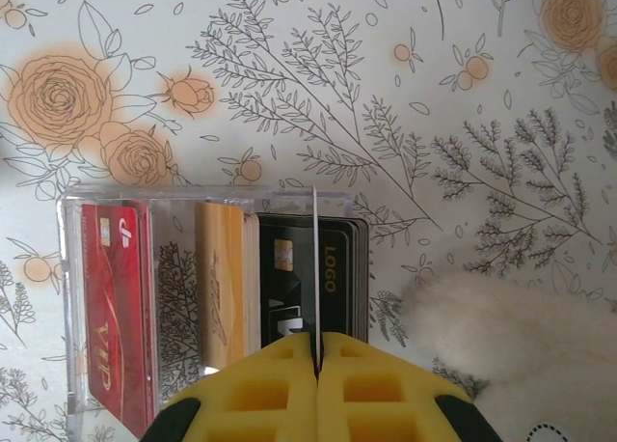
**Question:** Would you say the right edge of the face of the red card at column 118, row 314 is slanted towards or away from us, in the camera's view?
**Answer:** towards

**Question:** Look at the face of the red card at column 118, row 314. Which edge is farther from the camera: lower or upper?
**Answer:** lower

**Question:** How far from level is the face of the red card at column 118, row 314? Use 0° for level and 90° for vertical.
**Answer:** 50°

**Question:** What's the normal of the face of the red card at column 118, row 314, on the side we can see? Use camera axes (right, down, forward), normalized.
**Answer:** (-0.66, 0.08, -0.75)

